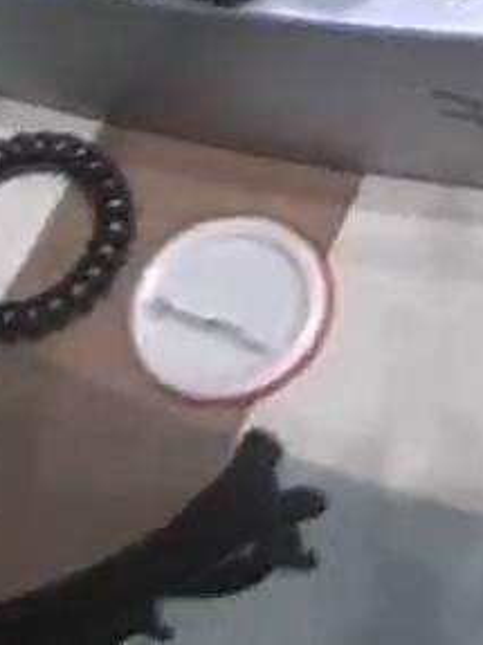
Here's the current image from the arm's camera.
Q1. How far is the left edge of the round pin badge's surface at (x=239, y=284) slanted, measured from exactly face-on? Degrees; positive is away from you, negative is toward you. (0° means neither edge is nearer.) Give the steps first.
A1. Normal (right, down, forward): x=-0.39, y=-0.31, z=-0.86
Result: 25

